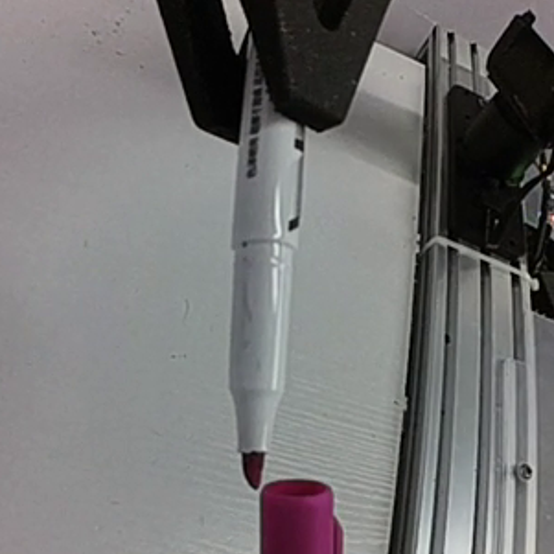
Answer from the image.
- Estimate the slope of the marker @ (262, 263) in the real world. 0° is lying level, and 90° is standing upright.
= 22 deg
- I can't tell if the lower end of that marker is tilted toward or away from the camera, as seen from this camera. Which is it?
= Toward
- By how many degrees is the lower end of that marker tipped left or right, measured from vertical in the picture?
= 2 deg left
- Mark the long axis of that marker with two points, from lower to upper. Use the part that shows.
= (256, 488) and (272, 38)
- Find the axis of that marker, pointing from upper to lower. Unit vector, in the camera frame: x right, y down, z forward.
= x=-0.03, y=0.98, z=-0.19
